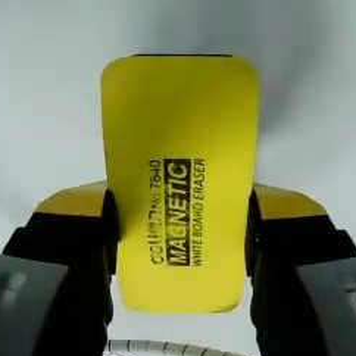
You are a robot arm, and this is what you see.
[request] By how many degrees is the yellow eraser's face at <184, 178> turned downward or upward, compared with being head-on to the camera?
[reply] 24 deg down
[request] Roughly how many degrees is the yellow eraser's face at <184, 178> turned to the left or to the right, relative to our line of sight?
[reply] 0 deg
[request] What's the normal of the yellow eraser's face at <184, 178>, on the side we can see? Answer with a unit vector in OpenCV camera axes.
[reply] x=-0.03, y=0.40, z=-0.92
